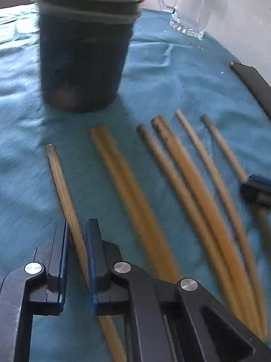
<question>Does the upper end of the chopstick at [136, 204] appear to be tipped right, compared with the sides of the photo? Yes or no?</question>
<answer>No</answer>
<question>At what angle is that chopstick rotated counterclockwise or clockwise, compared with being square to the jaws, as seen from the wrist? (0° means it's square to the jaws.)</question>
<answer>Counterclockwise by 28°</answer>
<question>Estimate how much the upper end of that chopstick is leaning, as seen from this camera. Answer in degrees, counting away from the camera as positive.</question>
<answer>15</answer>
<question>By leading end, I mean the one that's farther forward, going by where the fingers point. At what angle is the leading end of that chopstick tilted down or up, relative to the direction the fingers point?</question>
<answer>Up by 45°</answer>
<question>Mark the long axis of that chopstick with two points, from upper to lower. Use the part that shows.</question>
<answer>[95, 126] and [172, 283]</answer>
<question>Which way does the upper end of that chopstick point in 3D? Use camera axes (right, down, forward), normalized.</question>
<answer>x=-0.45, y=-0.83, z=0.32</answer>
